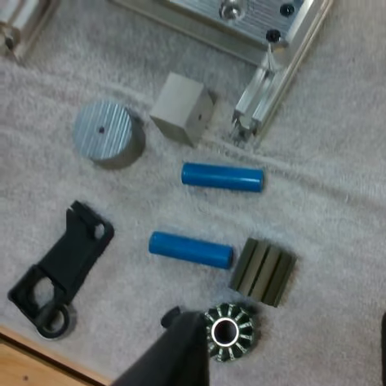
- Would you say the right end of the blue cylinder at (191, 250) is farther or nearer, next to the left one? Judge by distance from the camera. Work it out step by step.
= Ends: right (231, 259); left (149, 240)
Axis, left to right (right, down, forward): x=0.93, y=0.19, z=-0.33
Result: Nearer
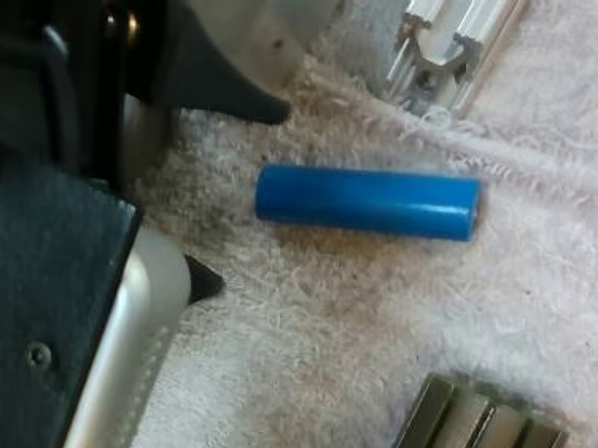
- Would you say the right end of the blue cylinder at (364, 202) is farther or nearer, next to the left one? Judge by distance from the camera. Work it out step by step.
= Ends: right (477, 214); left (256, 190)
Axis, left to right (right, down, forward): x=0.96, y=0.14, z=-0.25
Result: Nearer
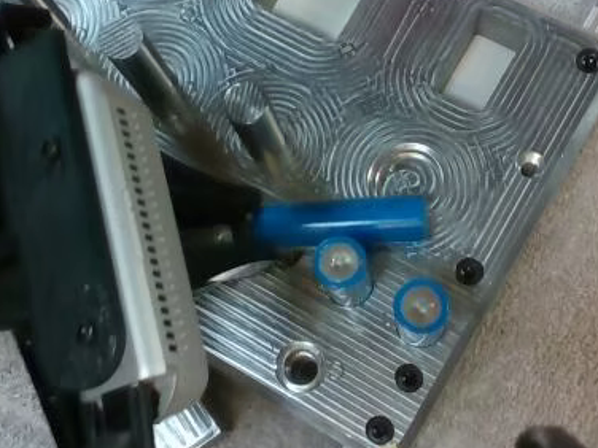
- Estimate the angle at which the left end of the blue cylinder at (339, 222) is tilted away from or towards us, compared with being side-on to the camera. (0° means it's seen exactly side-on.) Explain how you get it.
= Ends: left (253, 227); right (427, 216)
Axis, right to left (right, down, forward): x=-0.99, y=0.06, z=0.10
Result: Away by 3°
